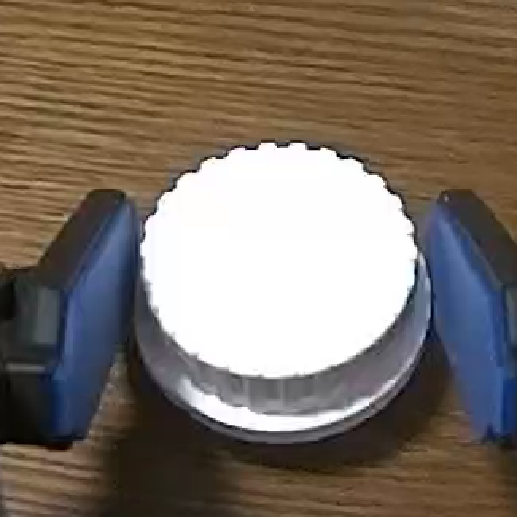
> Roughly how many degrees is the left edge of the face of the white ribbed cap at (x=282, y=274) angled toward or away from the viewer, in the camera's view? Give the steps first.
Normal (right, down, forward): [-0.02, -0.56, -0.83]
Result: 0 degrees
